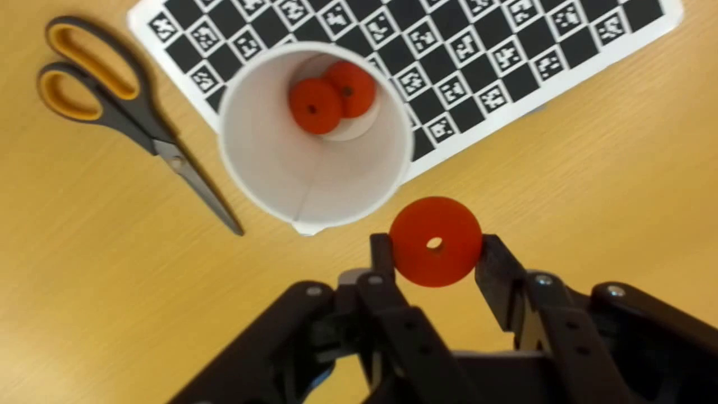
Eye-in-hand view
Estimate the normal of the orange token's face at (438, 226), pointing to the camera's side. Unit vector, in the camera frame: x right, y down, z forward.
x=0.01, y=0.18, z=-0.98
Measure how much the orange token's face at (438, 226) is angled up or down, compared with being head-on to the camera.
14° down
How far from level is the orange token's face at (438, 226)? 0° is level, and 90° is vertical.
20°
